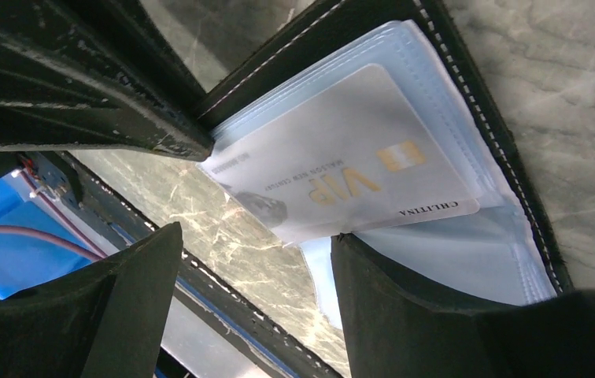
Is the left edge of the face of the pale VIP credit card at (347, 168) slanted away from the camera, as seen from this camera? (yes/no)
yes
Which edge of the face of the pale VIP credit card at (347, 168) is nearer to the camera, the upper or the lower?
upper
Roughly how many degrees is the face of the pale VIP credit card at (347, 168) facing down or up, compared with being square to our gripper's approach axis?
down by 2°
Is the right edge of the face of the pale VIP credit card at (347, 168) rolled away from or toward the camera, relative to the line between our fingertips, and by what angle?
toward by 22°
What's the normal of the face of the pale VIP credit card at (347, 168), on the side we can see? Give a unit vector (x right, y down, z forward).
[-0.33, 0.73, -0.60]
